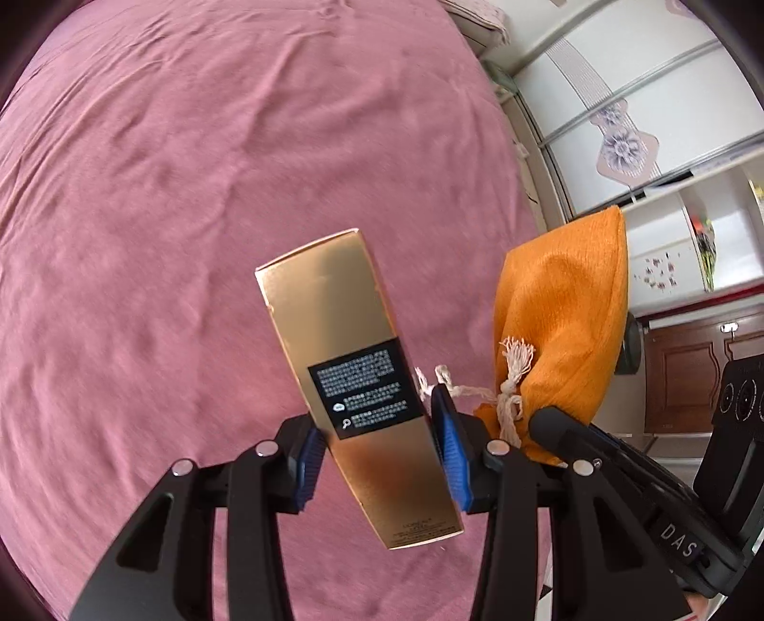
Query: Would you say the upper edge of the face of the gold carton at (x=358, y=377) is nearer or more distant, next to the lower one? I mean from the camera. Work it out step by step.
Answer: Normal (right, down, forward): x=0.03, y=0.09, z=-1.00
Result: nearer
